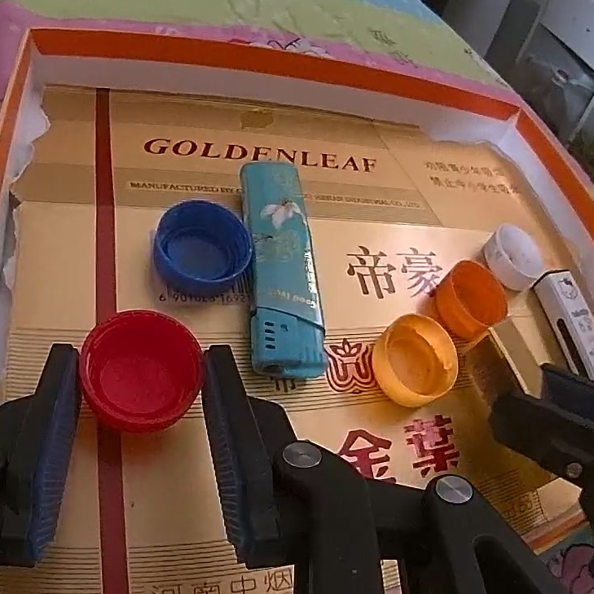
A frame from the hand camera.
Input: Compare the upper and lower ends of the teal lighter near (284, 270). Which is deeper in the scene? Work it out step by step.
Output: Ends: upper (273, 159); lower (290, 382)
Axis, lower to upper (right, down, forward): (-0.08, -0.87, 0.49)
Result: the upper end
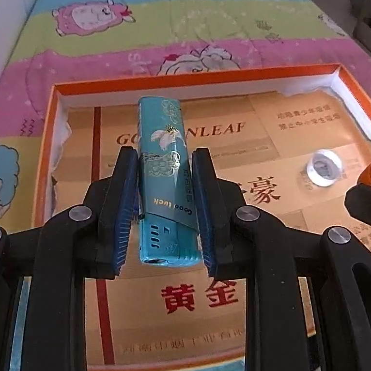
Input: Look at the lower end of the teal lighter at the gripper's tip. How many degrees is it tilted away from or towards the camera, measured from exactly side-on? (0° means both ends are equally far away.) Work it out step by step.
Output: Ends: lower (171, 267); upper (159, 95)
Axis, upper to lower (right, down, forward): (0.10, 0.93, -0.36)
Result: 24° towards the camera
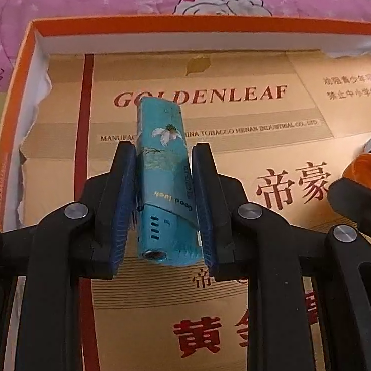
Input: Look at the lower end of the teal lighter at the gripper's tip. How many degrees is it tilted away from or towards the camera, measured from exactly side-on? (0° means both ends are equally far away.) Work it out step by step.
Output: Ends: lower (172, 268); upper (157, 95)
Axis, upper to lower (right, down, forward): (0.12, 0.89, -0.45)
Result: 30° towards the camera
